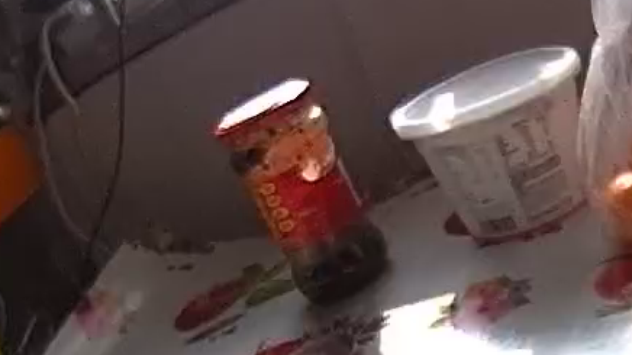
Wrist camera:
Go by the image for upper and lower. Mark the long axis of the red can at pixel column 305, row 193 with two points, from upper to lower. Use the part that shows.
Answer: column 255, row 95 and column 356, row 290
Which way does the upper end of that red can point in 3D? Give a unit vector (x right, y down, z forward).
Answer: x=-0.45, y=-0.86, z=-0.25
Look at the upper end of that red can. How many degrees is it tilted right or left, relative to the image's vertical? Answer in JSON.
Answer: {"direction": "left", "degrees": 27}
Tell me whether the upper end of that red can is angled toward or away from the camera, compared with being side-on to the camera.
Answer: Toward
